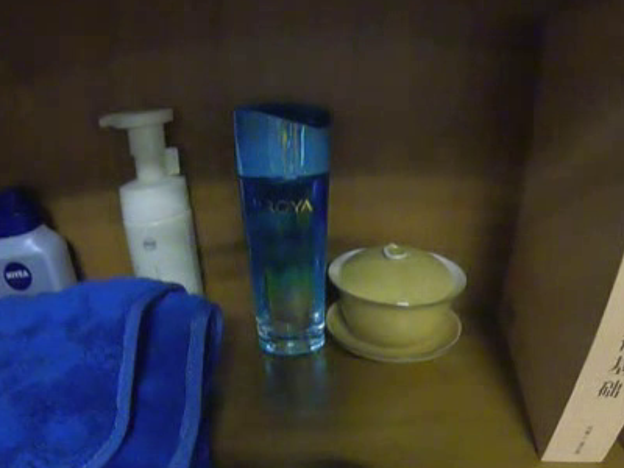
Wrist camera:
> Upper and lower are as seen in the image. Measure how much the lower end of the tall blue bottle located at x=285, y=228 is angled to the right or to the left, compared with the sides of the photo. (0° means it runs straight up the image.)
Right by 3 deg.
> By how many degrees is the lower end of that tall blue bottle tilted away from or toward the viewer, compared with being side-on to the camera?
Away by 27 deg.
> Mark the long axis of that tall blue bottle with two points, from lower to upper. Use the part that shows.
x=293, y=354 and x=280, y=103
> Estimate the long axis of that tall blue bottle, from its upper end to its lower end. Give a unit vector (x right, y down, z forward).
x=0.02, y=0.90, z=0.43
